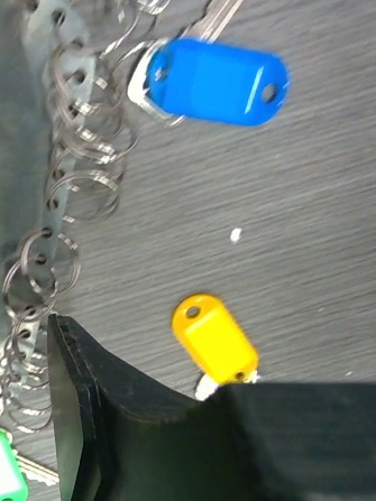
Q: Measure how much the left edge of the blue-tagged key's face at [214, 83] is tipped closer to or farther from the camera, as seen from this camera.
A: 30 degrees closer
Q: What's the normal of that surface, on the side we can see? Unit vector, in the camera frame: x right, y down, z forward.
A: [0.45, 0.36, -0.82]
